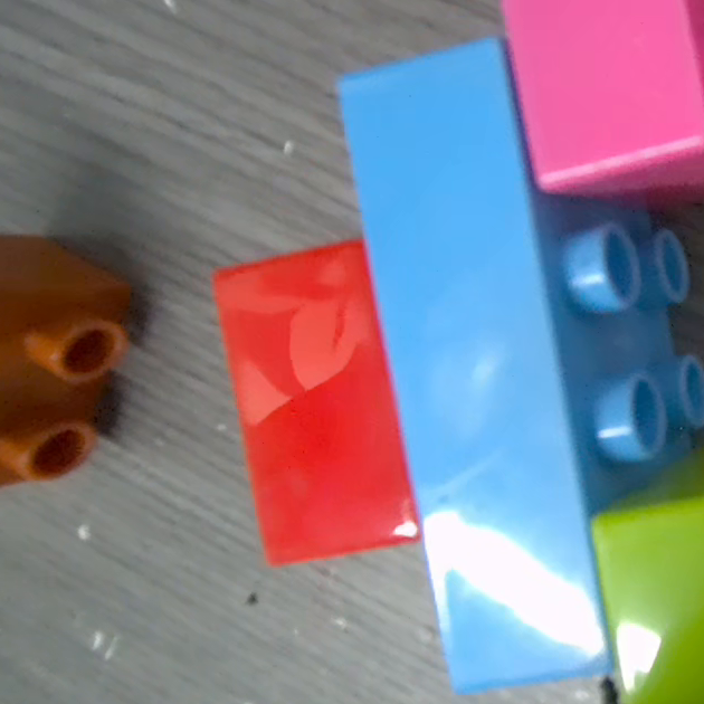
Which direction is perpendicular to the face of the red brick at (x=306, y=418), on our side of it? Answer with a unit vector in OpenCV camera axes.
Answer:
x=-0.72, y=0.06, z=-0.69
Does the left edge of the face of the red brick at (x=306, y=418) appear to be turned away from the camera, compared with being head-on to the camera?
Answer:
Yep.
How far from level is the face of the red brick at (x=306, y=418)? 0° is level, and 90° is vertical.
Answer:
3 degrees.
